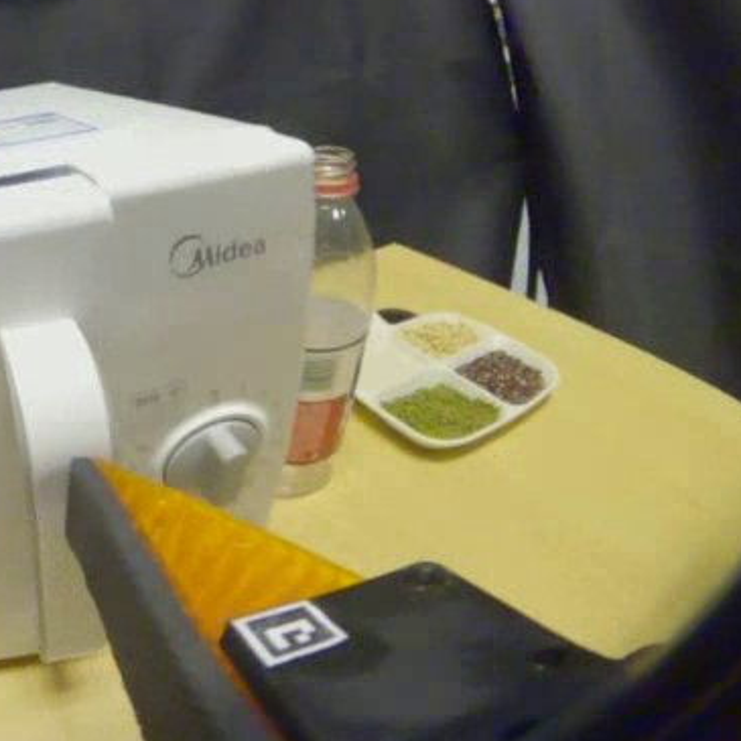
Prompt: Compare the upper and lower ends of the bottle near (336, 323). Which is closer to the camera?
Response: The upper end.

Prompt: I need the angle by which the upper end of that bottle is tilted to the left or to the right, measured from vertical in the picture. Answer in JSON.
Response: {"direction": "right", "degrees": 7}

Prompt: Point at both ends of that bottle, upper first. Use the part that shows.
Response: (342, 146) and (302, 498)

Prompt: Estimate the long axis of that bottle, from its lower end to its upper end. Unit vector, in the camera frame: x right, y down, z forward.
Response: (0.11, -0.86, -0.50)

